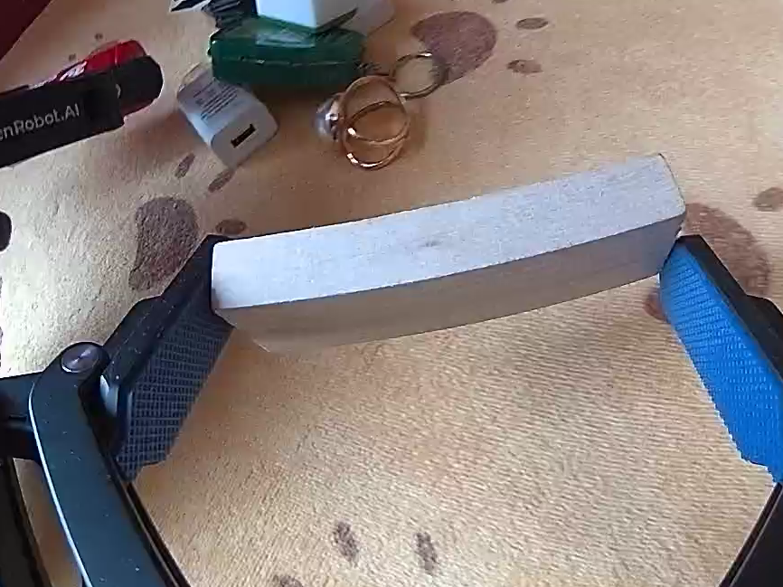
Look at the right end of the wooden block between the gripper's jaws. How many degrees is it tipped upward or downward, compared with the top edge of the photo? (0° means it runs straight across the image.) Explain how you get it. Ends: right (683, 202); left (214, 311)
Result: Up by 13 deg.
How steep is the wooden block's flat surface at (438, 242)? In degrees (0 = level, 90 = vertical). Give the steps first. Normal (right, down, forward): [-0.19, -0.22, -0.96]
Up: [-0.29, -0.37, -0.88]
Result: 11 deg.
